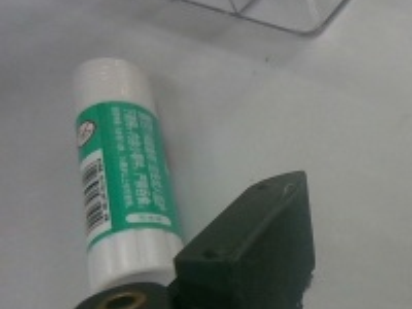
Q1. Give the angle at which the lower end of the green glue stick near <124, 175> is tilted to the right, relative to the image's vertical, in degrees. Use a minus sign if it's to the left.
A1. 7

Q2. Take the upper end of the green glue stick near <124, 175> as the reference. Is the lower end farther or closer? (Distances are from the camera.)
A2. Closer.

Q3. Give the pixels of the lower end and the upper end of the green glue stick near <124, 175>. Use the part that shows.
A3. <138, 287> and <109, 58>

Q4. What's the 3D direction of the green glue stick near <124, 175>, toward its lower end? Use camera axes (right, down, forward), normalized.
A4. [0.14, 0.72, -0.68]

